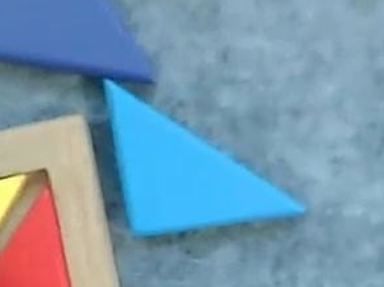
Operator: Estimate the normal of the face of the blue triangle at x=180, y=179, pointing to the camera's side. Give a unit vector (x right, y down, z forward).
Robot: [0.03, 0.02, -1.00]
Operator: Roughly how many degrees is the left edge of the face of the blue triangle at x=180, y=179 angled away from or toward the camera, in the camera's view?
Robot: 1° toward the camera
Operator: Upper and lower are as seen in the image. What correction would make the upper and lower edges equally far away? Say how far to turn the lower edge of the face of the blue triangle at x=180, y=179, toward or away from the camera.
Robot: turn it 5° toward the camera
